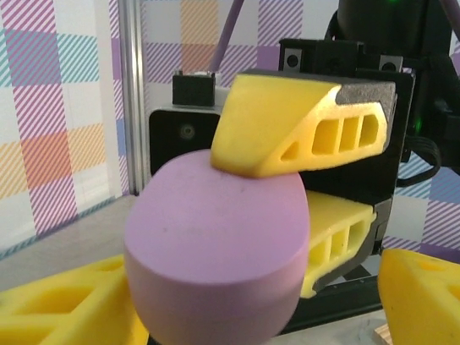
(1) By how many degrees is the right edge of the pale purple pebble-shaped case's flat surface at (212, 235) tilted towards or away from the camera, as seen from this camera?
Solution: Towards the camera by 4°.
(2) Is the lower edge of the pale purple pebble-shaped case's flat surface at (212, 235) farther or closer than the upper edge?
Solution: Closer.
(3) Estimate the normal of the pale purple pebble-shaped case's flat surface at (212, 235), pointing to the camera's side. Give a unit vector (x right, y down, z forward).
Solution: [-0.02, -0.81, -0.58]
